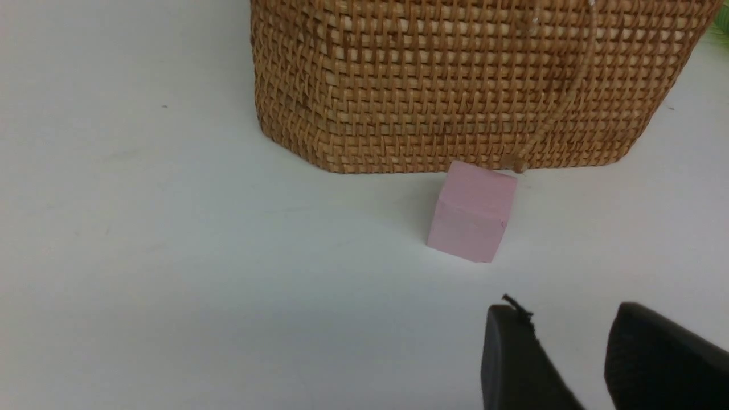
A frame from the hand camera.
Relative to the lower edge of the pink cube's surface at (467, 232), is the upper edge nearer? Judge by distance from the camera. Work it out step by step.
Normal (right, down, forward): [-0.31, 0.65, -0.70]
Result: yes
